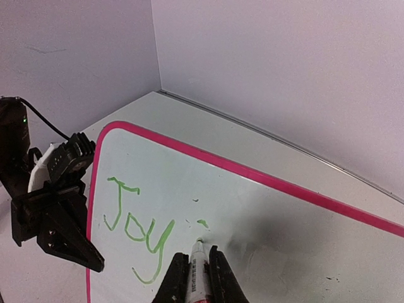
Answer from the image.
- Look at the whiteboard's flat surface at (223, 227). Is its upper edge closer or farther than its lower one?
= closer
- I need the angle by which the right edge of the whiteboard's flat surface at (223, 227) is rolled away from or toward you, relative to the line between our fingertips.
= 22° toward
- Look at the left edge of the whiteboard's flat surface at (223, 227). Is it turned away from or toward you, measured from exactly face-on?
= away
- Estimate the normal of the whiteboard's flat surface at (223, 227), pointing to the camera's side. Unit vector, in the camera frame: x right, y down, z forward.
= [-0.35, 0.08, -0.93]
